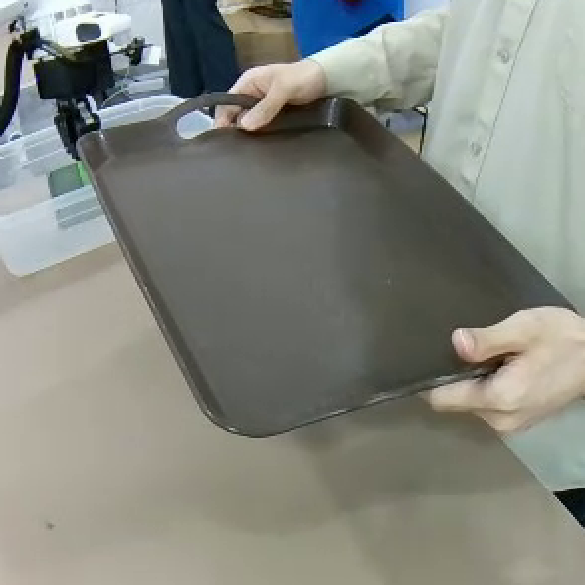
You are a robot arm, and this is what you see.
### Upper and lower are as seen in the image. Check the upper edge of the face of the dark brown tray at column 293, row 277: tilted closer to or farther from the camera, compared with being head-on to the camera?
Farther from the camera

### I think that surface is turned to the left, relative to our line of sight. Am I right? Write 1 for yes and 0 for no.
0

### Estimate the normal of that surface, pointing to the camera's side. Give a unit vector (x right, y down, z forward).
(0.11, -0.76, -0.64)

